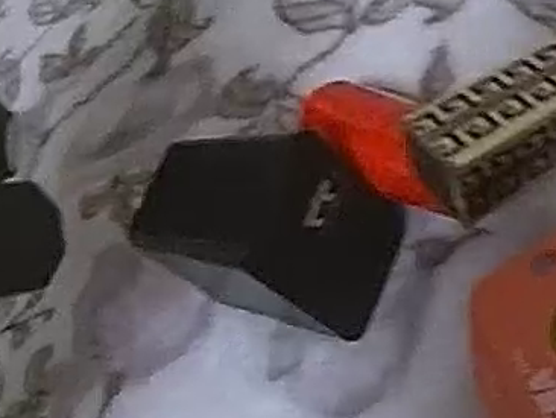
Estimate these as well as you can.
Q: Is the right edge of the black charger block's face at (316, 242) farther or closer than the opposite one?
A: Farther.
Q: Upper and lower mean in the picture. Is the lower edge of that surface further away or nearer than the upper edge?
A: Further away.
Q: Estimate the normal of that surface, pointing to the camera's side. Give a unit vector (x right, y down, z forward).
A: x=0.57, y=0.10, z=-0.81
